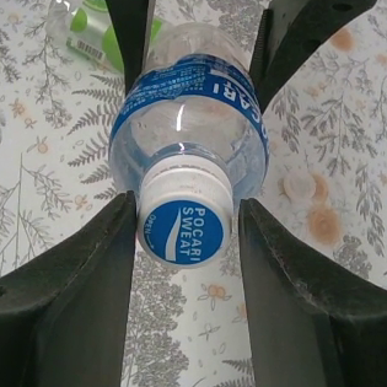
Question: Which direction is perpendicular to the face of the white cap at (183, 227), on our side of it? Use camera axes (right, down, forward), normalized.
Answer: [-0.01, 0.46, -0.89]

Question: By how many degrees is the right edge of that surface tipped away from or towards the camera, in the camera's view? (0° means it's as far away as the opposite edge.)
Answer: towards by 2°

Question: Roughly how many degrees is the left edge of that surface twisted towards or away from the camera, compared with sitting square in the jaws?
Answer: away by 1°

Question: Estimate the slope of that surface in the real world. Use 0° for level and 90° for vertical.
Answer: 50°

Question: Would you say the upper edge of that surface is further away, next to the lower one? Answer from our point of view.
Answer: no

